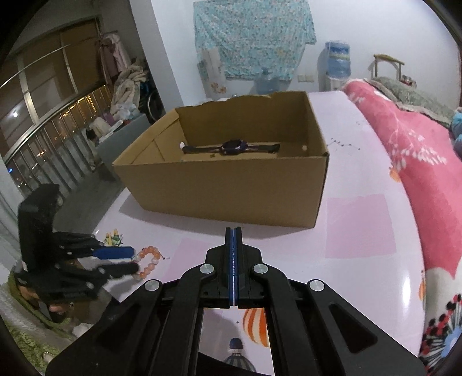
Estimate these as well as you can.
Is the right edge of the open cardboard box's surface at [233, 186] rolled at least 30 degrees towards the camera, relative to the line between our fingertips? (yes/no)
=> no
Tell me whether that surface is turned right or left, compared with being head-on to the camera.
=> left
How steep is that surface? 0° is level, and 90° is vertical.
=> 90 degrees
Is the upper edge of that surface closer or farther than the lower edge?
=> closer
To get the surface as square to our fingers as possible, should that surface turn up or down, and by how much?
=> turn it 35 degrees up
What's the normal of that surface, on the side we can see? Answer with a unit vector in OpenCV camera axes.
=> x=-0.29, y=0.72, z=-0.63
